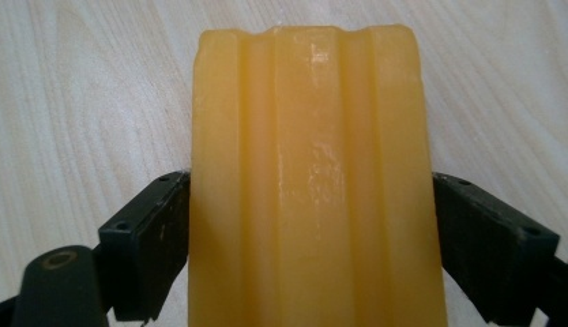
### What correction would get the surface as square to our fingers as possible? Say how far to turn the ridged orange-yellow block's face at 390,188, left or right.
Turn it right by 1 degree.

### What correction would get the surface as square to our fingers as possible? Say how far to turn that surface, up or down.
Turn it down by 27 degrees.

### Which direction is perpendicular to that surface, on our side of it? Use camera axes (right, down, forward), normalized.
x=0.01, y=-0.16, z=-0.99

